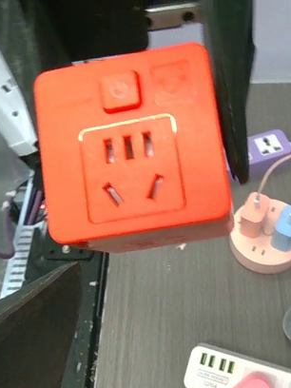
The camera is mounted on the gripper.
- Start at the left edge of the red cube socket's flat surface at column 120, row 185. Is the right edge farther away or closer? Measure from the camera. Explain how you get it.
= Normal (right, down, forward): [-0.21, -0.20, -0.96]
Result: closer
